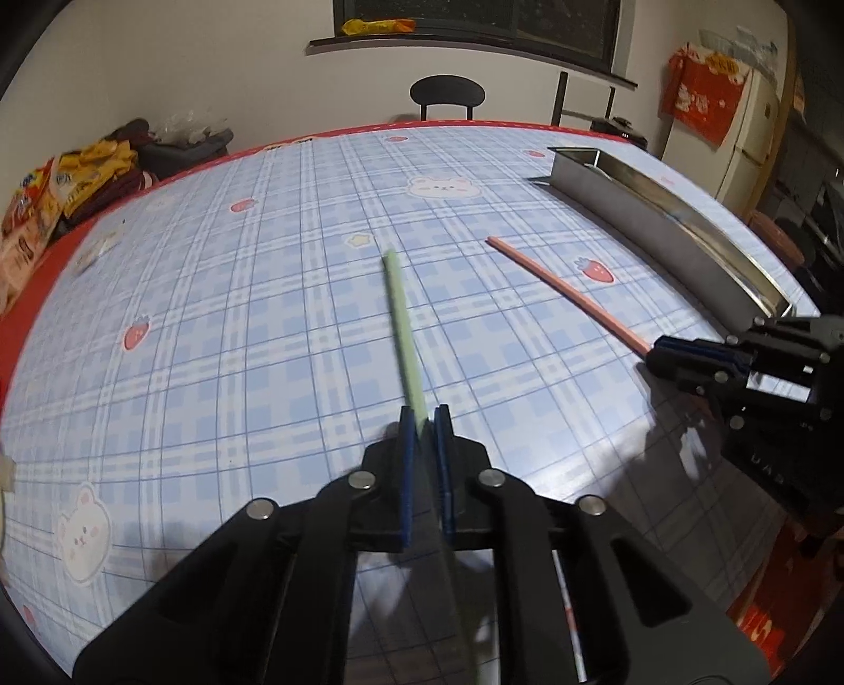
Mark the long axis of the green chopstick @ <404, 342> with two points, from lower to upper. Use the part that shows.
<422, 435> and <387, 249>

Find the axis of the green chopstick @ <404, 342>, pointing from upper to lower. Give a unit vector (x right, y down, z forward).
x=0.18, y=0.78, z=-0.60

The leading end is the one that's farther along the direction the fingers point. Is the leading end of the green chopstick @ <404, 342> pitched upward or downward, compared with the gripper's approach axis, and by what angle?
Up by 36 degrees

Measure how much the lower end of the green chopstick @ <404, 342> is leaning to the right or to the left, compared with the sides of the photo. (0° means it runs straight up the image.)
Right by 11 degrees

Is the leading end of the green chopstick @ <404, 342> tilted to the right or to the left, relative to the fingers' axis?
Left

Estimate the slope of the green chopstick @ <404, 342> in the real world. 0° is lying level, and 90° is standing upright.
0 degrees

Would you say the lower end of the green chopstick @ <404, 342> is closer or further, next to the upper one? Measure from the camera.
Closer

